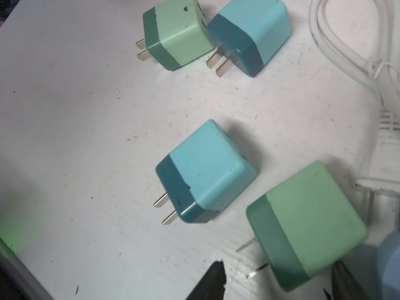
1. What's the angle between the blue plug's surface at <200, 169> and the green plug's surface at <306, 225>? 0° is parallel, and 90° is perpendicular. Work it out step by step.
Normal (right, down, forward): (-0.50, -0.30, -0.81)
Other normal: (-0.51, -0.35, -0.79)
Result: 3 degrees
